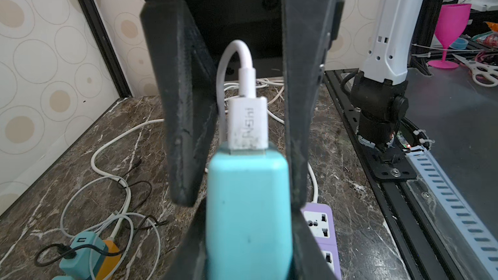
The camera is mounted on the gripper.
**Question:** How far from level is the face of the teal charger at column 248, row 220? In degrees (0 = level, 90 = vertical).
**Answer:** 53°

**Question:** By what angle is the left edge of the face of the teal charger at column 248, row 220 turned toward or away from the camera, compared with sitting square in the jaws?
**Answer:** 0°

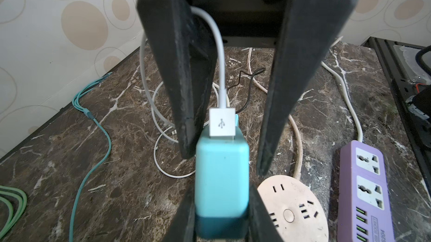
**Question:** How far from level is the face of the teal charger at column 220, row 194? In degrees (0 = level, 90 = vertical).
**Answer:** 41°

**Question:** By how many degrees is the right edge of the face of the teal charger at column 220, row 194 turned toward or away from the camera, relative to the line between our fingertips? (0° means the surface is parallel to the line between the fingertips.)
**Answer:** 0°

